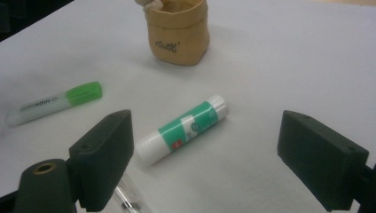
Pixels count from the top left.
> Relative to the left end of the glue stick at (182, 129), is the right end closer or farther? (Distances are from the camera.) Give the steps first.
Ends: right (225, 102); left (138, 156)
Axis, left to right (right, down, forward): x=0.84, y=-0.49, z=0.24
Result: Farther
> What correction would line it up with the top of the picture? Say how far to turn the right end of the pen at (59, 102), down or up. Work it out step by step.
Ends: right (101, 88); left (4, 119)
Result: Turn it down by 18°
